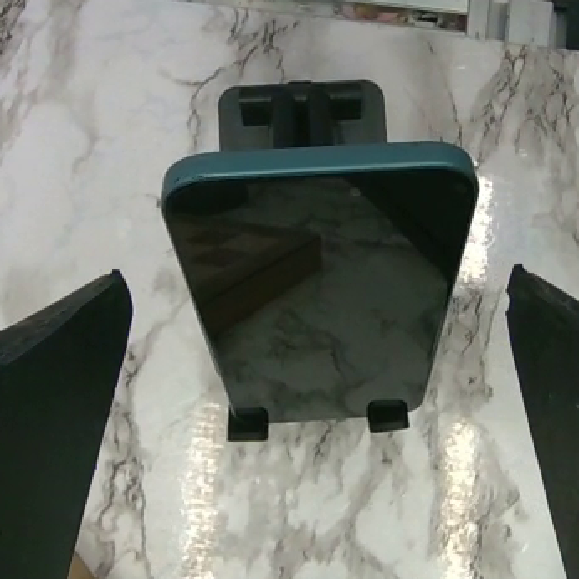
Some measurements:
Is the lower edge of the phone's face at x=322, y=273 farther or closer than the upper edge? Farther
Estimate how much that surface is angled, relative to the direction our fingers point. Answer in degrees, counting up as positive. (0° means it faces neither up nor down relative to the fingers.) -3
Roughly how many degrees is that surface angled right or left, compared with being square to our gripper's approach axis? 5° right
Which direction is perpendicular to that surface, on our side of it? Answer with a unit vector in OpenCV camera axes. (0.04, 0.86, -0.50)
